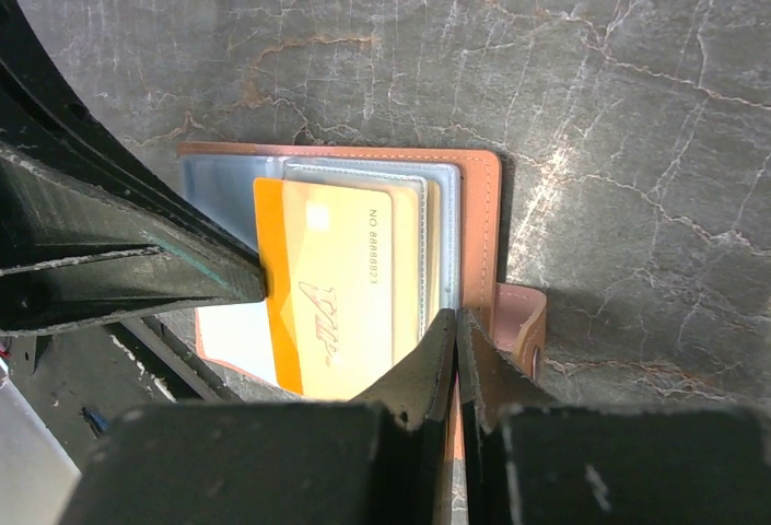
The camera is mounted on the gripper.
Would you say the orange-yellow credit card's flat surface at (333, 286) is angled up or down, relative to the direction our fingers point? Up
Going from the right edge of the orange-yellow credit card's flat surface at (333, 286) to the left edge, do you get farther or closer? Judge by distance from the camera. Farther
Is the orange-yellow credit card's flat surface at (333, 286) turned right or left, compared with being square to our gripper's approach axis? Left
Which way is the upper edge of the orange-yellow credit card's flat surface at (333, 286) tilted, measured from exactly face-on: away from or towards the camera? Towards
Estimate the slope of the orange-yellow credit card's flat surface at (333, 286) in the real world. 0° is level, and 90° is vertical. 12 degrees
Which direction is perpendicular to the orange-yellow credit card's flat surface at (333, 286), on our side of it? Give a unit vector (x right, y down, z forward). (-0.50, 0.27, -0.82)
